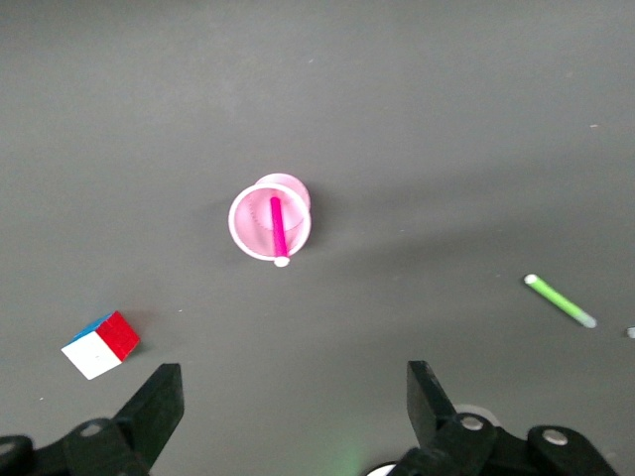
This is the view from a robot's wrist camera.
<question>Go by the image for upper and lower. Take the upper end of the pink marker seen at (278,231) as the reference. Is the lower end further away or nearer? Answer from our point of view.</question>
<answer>nearer</answer>
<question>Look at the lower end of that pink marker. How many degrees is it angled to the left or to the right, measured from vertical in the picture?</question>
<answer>to the right by 6 deg</answer>
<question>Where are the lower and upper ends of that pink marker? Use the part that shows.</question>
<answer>(282,266) and (275,196)</answer>
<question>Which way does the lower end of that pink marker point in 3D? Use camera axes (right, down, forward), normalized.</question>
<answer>(0.14, 0.85, -0.51)</answer>
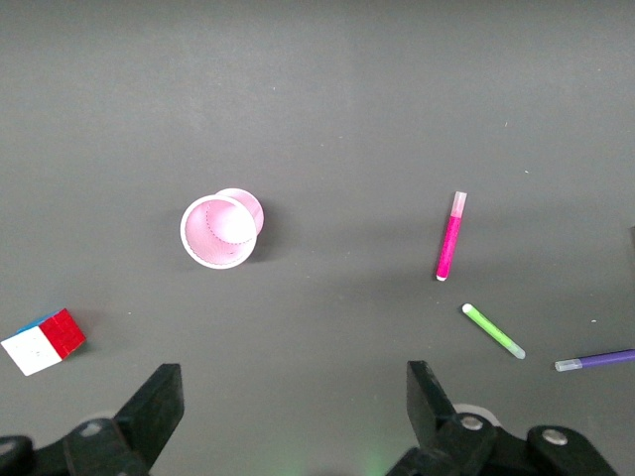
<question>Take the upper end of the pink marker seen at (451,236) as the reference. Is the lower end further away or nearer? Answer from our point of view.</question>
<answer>further away</answer>
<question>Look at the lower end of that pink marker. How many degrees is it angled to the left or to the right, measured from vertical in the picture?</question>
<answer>to the left by 13 deg</answer>
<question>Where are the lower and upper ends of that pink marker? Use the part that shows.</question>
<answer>(441,280) and (461,192)</answer>
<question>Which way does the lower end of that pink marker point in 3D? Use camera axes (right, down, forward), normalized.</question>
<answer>(-0.14, 0.96, 0.22)</answer>
